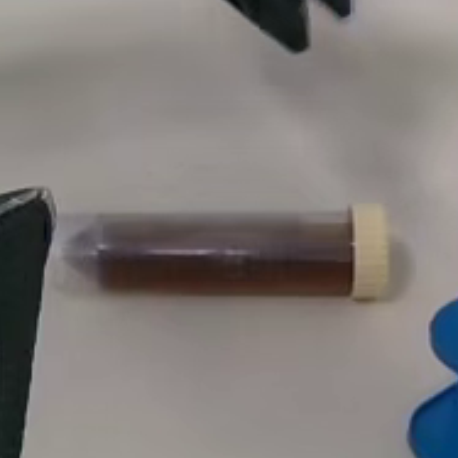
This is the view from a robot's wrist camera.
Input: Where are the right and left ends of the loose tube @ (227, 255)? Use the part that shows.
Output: (390, 254) and (61, 257)
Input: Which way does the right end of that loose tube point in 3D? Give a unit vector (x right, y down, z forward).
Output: [1.00, -0.01, -0.02]
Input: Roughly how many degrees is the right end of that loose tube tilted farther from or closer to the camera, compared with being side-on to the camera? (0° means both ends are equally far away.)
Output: closer by 1°
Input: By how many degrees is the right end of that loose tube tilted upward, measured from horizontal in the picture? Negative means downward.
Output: 1
